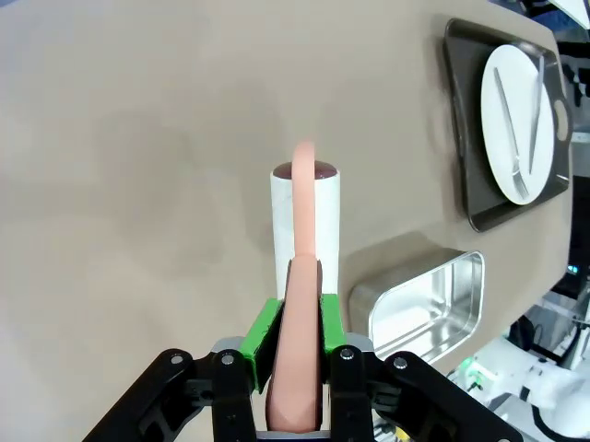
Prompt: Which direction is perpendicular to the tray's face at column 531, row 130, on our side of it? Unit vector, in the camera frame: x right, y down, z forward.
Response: x=0.32, y=0.16, z=-0.94

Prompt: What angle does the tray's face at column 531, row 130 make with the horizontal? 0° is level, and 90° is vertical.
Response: 5 degrees

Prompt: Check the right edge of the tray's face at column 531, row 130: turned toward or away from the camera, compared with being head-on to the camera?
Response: away

